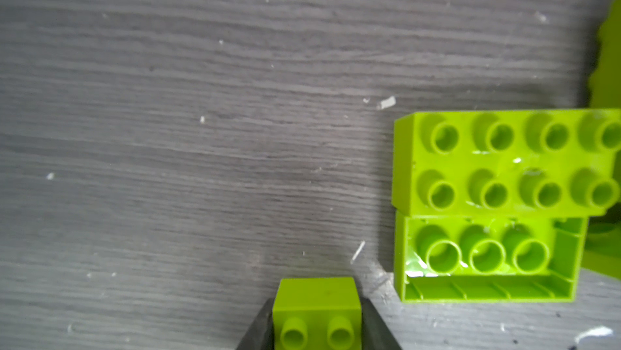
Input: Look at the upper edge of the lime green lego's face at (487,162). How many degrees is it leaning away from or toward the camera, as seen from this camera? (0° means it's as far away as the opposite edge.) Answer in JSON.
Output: {"direction": "toward", "degrees": 5}
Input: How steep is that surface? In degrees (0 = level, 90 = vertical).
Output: 0°
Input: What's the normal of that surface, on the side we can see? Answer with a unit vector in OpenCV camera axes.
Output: [-0.04, 0.10, -0.99]
